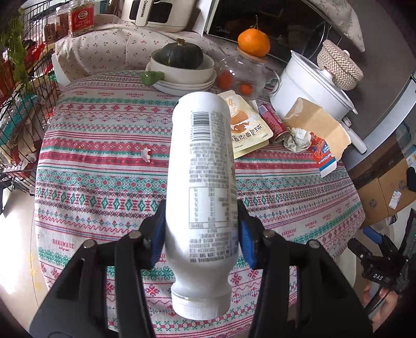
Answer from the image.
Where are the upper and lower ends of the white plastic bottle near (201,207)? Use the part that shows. (203,91) and (199,319)
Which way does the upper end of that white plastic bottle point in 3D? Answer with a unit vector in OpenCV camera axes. x=0.00, y=-0.94, z=0.33
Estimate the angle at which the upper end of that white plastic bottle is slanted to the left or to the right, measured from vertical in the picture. Right by 1°
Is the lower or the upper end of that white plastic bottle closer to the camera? Lower
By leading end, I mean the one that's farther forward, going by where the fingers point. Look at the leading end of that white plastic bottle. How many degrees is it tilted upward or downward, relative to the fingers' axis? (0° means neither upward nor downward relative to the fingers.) Up by 53°
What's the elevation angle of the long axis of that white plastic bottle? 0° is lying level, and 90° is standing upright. 10°
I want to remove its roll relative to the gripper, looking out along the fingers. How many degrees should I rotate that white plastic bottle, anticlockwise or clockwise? Turn it anticlockwise by 1°
